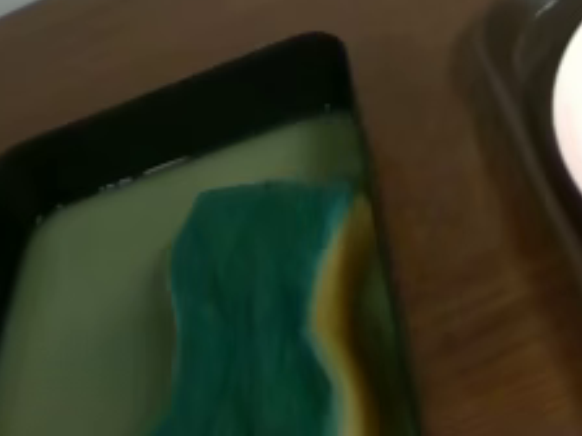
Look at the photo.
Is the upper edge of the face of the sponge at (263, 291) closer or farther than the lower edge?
farther

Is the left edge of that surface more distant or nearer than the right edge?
more distant

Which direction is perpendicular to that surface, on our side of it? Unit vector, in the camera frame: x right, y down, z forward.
(-0.34, -0.64, -0.69)

